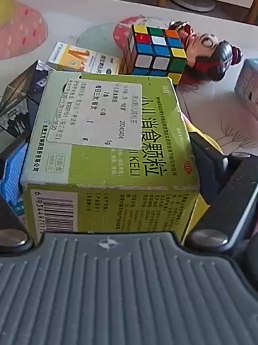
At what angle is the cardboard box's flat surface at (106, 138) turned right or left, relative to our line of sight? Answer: right by 5°
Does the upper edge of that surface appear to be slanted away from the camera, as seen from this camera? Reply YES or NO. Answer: YES
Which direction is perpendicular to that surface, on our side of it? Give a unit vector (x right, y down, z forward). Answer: x=0.11, y=-0.61, z=-0.78
